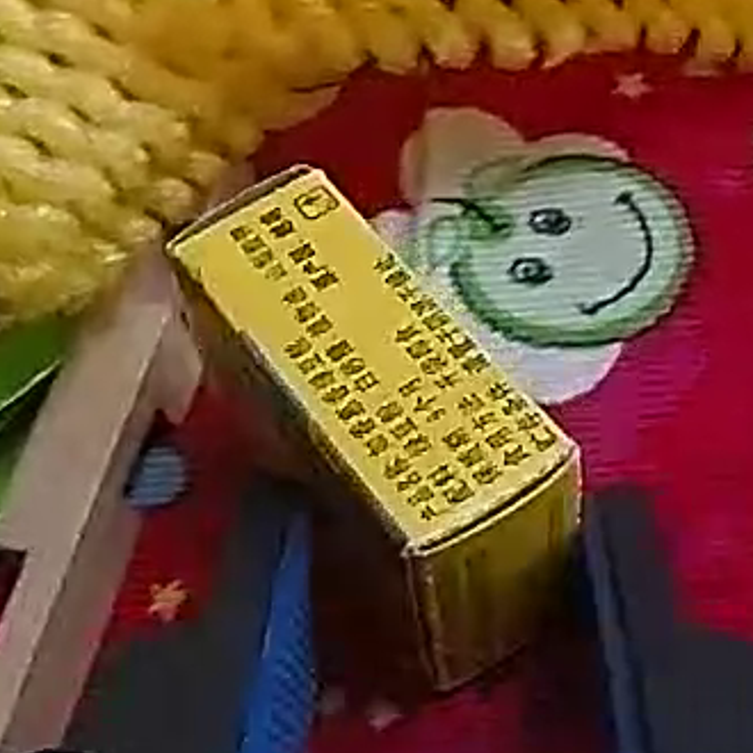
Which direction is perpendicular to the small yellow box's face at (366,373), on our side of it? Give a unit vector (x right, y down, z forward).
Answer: [-0.14, -0.56, -0.82]
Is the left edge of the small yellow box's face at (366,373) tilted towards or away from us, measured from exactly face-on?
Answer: Away
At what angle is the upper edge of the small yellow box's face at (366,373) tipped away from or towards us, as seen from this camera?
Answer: 35° away
